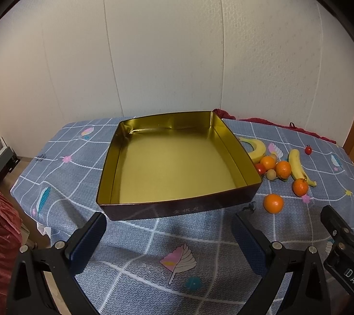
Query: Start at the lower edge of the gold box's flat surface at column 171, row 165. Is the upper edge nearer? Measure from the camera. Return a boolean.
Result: false
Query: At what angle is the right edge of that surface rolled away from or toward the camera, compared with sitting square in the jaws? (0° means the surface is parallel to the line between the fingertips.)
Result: toward the camera by 5°
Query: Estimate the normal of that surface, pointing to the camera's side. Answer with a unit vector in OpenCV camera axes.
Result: (-0.04, -0.74, -0.67)
